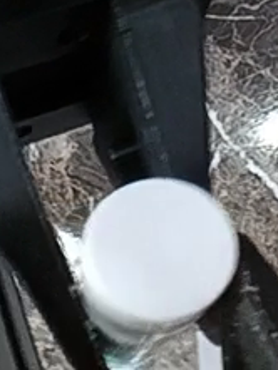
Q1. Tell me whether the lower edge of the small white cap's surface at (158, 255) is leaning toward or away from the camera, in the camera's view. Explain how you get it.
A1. Normal (right, down, forward): x=0.03, y=-0.39, z=-0.92
Result: Toward.

